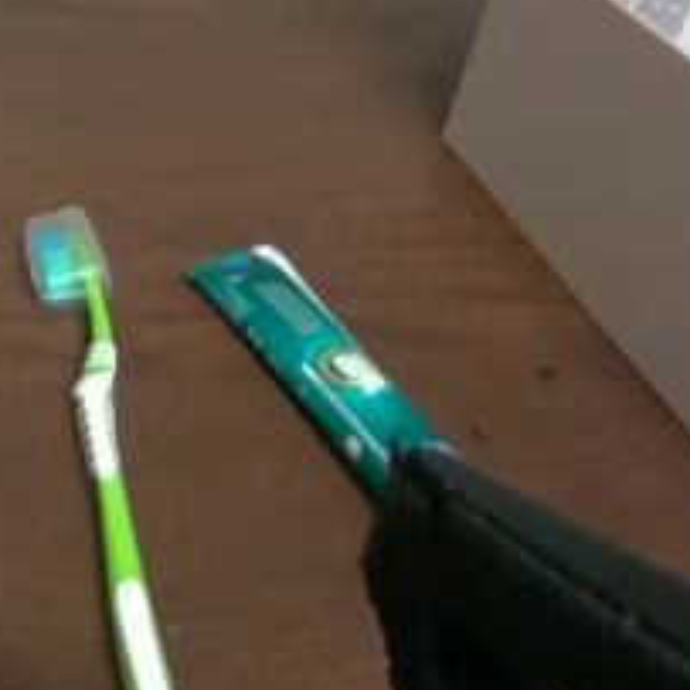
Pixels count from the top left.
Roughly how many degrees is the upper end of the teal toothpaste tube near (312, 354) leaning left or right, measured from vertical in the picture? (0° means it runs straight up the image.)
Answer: 39° left
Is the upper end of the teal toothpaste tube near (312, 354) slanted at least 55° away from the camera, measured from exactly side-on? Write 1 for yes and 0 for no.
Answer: 0
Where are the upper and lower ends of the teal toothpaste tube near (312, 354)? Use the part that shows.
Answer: (223, 243) and (408, 475)
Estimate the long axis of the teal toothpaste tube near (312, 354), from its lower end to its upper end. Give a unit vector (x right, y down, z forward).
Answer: [-0.48, -0.62, 0.62]
